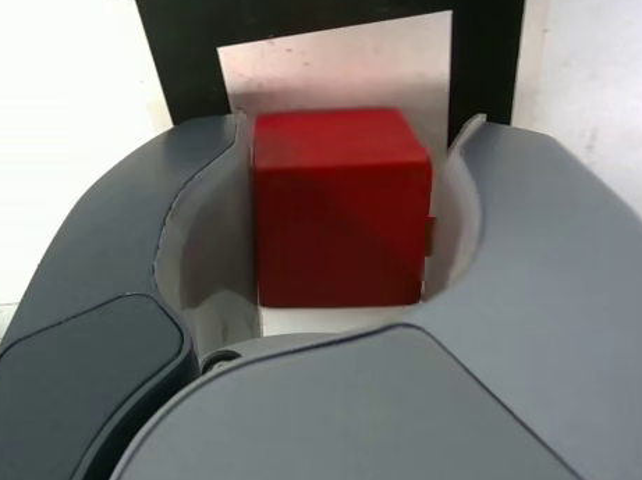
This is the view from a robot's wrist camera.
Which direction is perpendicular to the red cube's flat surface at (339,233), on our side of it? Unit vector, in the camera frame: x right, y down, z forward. [0.08, 0.41, -0.91]
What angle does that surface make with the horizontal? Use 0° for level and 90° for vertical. 19°
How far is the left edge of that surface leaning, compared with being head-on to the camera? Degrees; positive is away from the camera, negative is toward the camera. -7
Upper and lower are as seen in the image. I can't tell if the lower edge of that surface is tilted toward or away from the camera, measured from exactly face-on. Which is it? Away
